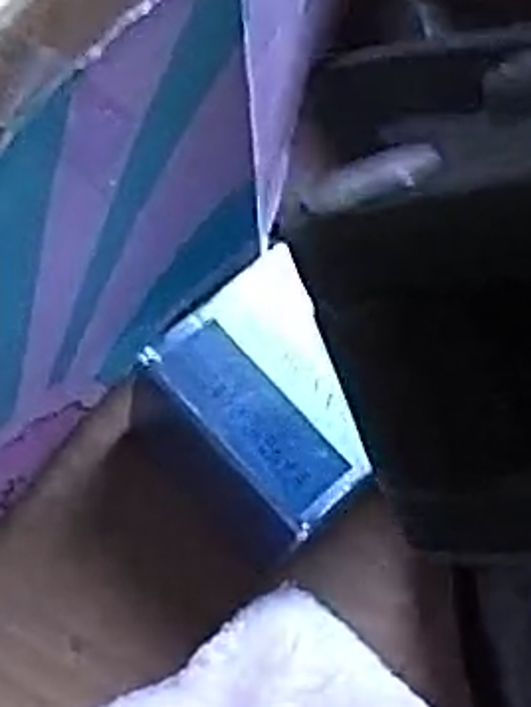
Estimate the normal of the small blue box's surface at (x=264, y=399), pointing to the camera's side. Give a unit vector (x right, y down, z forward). x=0.11, y=-0.33, z=-0.94
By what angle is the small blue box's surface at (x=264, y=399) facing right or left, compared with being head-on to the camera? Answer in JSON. {"direction": "right", "degrees": 7}
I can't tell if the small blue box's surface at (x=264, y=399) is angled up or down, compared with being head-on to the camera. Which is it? Up.
